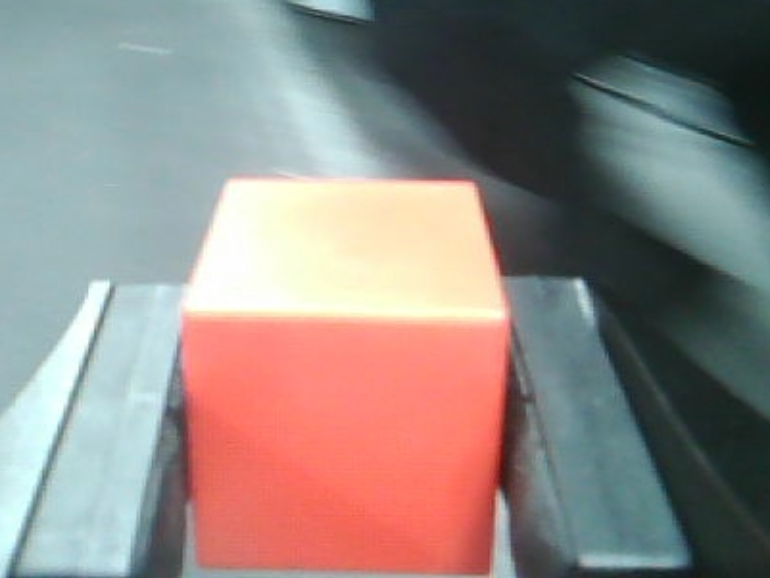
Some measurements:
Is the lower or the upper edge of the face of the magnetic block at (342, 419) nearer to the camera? Upper.
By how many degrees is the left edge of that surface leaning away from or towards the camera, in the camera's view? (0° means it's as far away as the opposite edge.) 3 deg away.
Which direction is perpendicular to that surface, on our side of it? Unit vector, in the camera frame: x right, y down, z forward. [-0.01, 0.51, -0.86]
